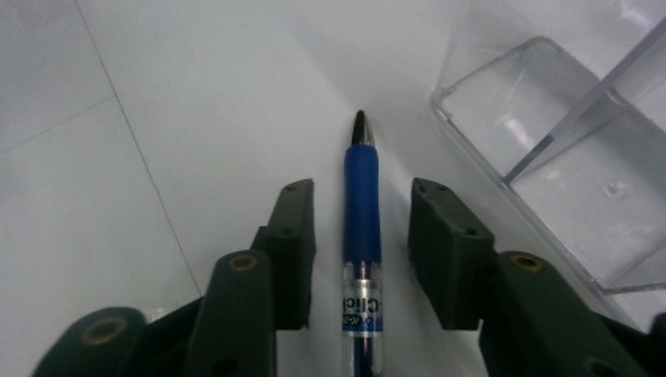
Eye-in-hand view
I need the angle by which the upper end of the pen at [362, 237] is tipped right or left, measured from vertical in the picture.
0 degrees.
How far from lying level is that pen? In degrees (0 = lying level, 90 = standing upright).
1 degree.
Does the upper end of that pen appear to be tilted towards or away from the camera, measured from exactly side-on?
Away from the camera.
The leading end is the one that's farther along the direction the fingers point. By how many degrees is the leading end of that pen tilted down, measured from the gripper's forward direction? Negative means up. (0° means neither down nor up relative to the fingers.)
-50
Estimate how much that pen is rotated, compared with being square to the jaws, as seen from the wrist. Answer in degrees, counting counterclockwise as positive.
-2
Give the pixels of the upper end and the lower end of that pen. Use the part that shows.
[362, 110] and [361, 376]
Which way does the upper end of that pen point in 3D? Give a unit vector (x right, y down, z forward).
x=0.03, y=-0.93, z=0.37
